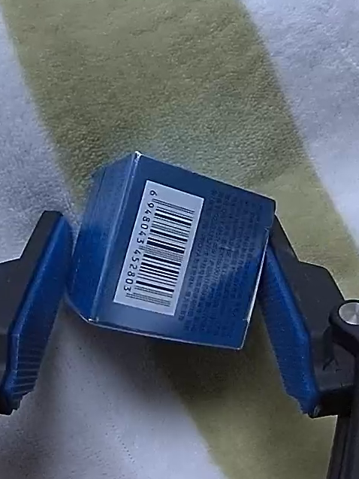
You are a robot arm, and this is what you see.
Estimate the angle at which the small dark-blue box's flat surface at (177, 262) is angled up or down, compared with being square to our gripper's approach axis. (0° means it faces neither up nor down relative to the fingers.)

Up by 29°.

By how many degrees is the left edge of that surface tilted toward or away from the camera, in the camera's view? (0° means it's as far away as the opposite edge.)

Toward the camera by 19°.

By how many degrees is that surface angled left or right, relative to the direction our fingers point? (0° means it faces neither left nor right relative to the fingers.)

Right by 18°.

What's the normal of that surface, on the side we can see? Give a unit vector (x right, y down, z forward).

[0.32, 0.03, -0.95]

